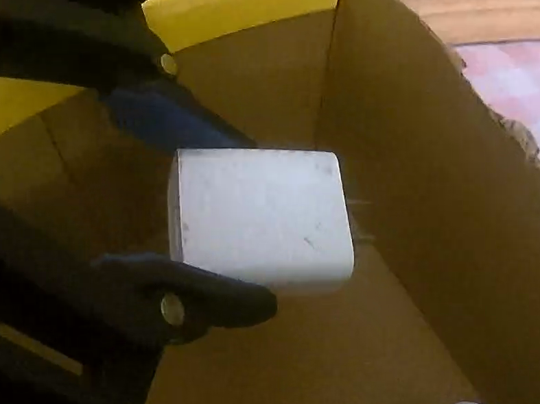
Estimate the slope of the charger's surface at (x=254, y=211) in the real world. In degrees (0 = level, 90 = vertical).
22°
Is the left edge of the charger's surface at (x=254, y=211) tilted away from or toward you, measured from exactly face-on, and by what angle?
18° toward
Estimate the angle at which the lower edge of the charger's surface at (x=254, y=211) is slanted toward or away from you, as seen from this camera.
27° toward
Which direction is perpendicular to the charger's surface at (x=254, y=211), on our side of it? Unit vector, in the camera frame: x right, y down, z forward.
[0.31, -0.45, -0.84]
